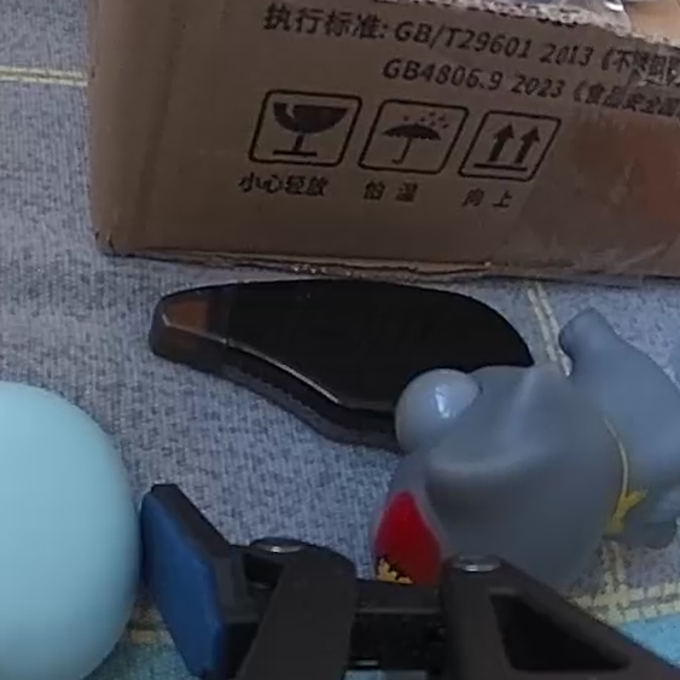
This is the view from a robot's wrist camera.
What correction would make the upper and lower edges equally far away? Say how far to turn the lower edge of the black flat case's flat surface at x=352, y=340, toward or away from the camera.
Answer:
turn it 42 degrees away from the camera
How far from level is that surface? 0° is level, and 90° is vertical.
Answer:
5 degrees
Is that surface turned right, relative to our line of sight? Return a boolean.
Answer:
true
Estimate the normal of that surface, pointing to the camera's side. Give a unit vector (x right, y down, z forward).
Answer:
x=0.28, y=-0.64, z=-0.71
